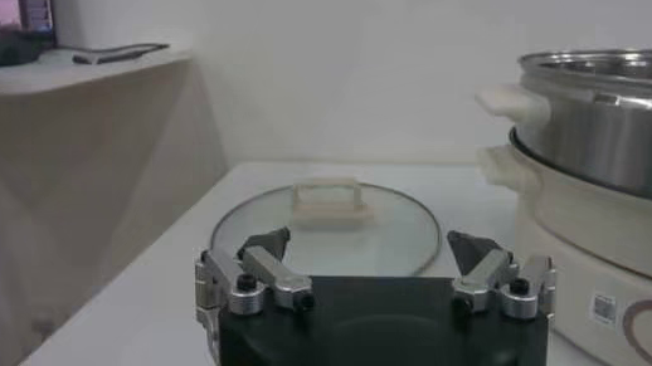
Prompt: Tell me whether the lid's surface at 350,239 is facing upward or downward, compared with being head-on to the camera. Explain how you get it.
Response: Normal (right, down, forward): (-0.06, -0.90, -0.42)
Result: Up.

